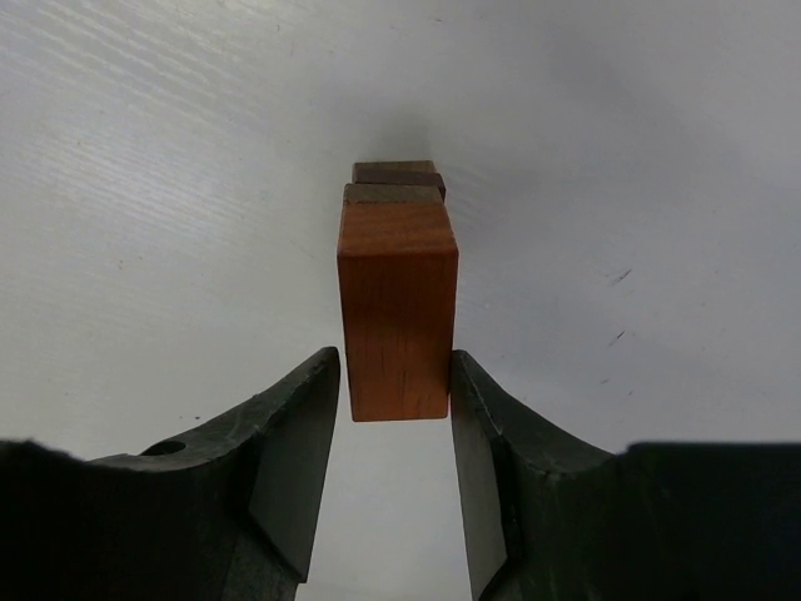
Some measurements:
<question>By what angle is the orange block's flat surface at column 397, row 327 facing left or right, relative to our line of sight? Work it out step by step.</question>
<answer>Normal (right, down, forward): (0.07, 0.55, -0.83)
Result: 5 degrees right</answer>
